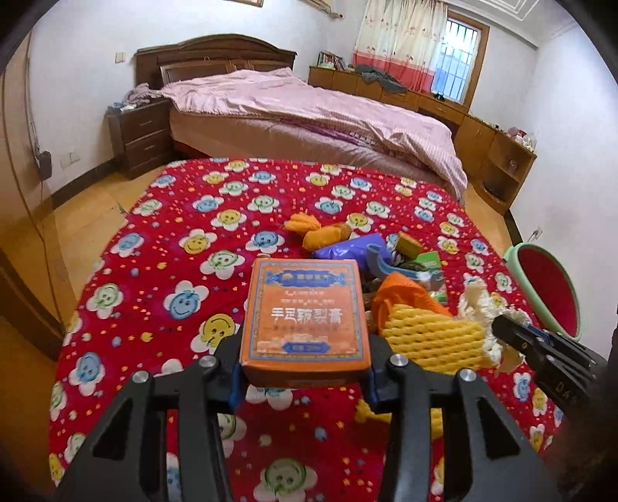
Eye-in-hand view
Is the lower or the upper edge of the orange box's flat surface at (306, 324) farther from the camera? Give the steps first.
Normal (right, down, forward): [0.03, -0.68, -0.73]
Result: Upper

